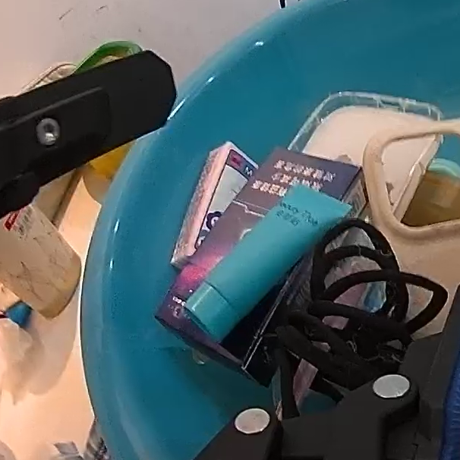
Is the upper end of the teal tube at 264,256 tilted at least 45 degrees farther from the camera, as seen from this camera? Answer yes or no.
no
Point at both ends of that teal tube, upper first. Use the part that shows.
333,187 and 200,327
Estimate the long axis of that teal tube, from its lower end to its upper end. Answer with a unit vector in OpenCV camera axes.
x=0.71, y=-0.62, z=0.34
